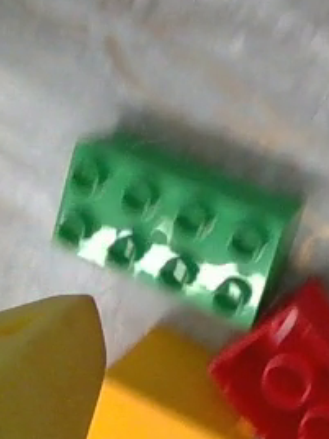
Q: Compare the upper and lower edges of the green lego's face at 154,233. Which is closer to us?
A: Upper
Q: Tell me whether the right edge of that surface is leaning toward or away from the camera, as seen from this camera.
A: Toward
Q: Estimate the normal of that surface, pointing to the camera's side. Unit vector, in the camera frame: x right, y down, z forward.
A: x=-0.45, y=0.21, z=-0.87
